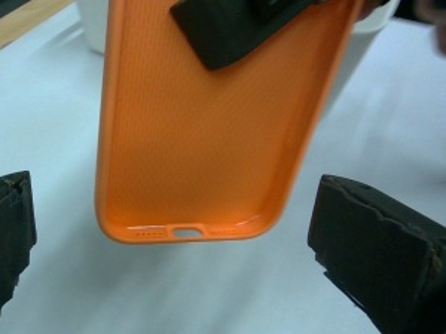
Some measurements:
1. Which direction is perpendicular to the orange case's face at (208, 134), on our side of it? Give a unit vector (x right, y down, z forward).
(0.40, 0.48, -0.78)
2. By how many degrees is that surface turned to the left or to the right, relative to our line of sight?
24° to the right
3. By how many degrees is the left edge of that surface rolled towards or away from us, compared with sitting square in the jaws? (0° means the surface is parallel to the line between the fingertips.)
11° towards us
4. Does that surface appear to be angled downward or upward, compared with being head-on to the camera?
Downward
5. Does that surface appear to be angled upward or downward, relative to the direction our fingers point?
Downward
